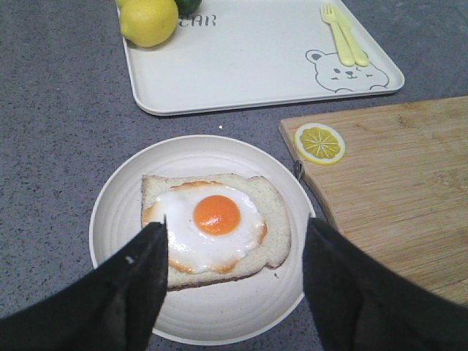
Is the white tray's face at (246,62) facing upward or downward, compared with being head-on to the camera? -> up
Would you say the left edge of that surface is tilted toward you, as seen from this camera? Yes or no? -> yes
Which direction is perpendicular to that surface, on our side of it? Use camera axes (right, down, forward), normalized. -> (0.15, -0.58, -0.80)
